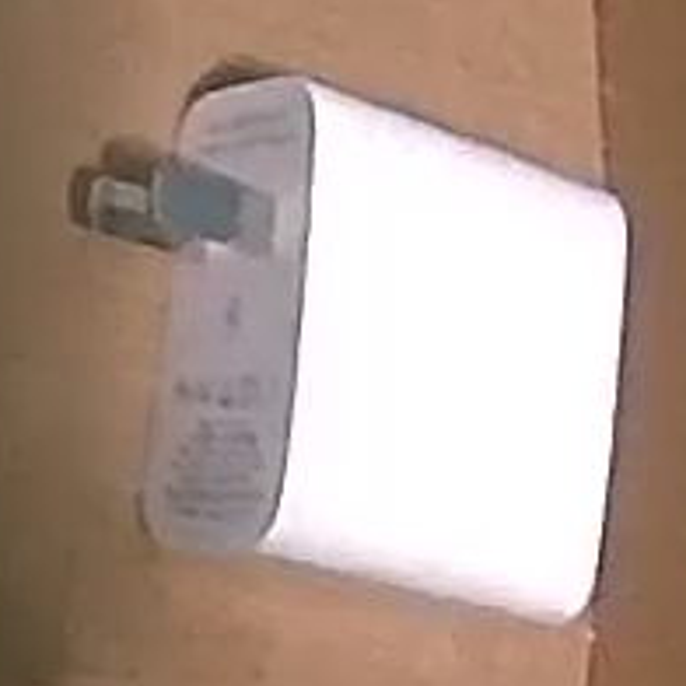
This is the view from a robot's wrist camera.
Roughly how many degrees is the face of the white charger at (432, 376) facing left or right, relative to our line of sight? 42 degrees right
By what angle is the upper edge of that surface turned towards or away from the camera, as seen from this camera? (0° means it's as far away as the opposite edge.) 3 degrees away from the camera
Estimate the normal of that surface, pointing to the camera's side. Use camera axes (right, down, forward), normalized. (0.64, -0.06, -0.77)
